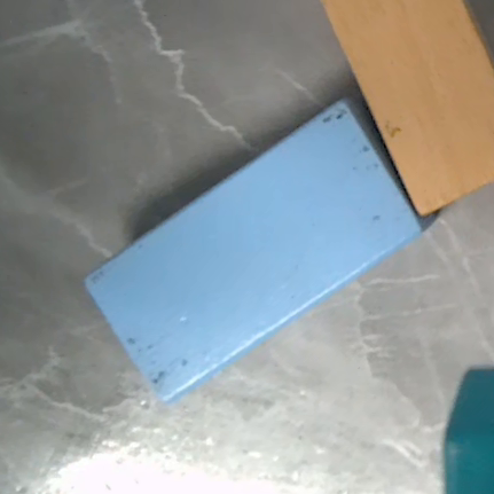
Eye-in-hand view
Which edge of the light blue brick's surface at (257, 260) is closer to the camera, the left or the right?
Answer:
right
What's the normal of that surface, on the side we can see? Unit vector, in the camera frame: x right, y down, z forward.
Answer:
(-0.36, 0.14, -0.92)
